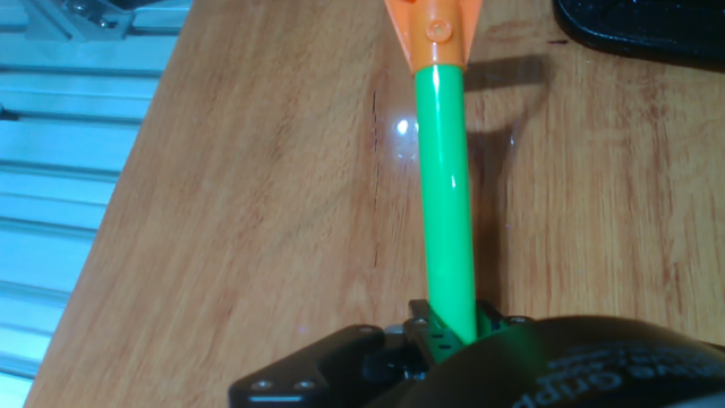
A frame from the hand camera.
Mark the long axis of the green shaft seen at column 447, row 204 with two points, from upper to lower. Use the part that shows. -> column 439, row 65 and column 455, row 343
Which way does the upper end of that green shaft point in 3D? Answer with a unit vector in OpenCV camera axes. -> x=-0.05, y=-1.00, z=0.04
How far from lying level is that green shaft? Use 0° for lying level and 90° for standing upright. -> 24°
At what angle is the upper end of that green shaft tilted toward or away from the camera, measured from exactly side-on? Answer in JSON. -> {"direction": "away", "degrees": 2}
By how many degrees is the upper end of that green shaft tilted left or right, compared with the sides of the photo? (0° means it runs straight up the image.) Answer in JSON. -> {"direction": "left", "degrees": 3}
